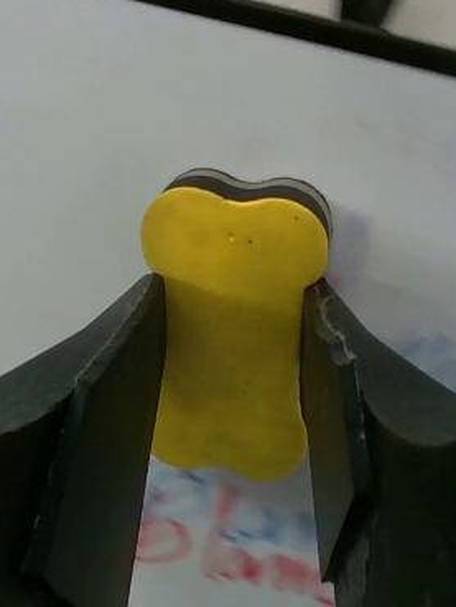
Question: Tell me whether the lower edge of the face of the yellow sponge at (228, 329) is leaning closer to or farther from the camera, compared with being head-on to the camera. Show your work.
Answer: Normal (right, down, forward): [-0.18, 0.42, -0.89]
Result: farther

